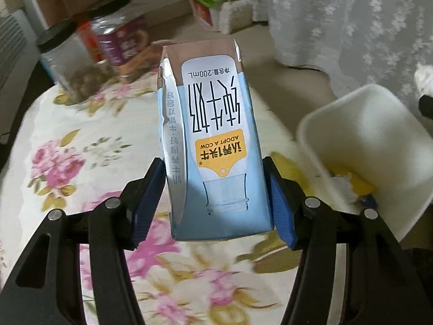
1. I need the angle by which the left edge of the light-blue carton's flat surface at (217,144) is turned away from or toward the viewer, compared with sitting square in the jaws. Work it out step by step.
Normal (right, down, forward): (-0.10, -0.10, -0.99)
Line between the fingertips: (1.00, 0.00, 0.03)
Result: 8° away
